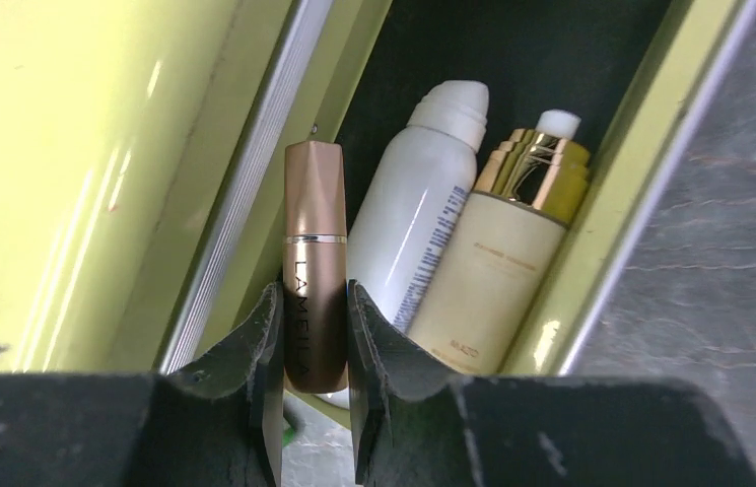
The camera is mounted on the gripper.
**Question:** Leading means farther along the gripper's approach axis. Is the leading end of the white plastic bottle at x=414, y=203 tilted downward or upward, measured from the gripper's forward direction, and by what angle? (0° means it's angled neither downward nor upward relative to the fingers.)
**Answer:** upward by 45 degrees

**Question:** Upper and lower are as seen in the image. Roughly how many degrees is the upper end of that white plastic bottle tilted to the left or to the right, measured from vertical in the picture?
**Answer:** to the right by 20 degrees

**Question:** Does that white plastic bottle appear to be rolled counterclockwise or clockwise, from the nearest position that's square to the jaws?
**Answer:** clockwise

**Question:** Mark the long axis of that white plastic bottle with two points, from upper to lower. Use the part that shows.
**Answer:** x=461, y=77 and x=371, y=319

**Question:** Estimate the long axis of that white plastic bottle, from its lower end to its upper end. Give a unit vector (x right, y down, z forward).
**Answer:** [0.34, -0.94, -0.04]

